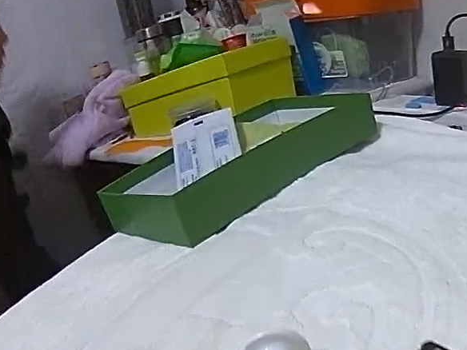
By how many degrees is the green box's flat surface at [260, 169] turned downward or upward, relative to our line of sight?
downward by 3 degrees
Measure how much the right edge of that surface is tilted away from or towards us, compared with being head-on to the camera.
away from us by 40 degrees
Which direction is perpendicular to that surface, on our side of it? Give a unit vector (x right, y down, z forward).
[0.61, 0.04, -0.79]
